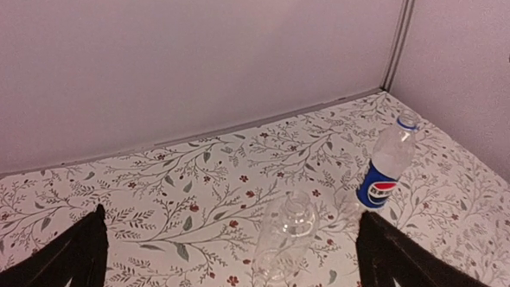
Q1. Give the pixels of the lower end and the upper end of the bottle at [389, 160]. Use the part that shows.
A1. [364, 207] and [411, 111]

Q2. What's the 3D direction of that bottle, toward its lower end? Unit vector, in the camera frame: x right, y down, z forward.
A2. x=-0.19, y=0.82, z=0.55

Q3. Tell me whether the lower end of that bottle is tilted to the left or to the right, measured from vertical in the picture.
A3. to the left

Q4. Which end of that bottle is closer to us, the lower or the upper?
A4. the upper end

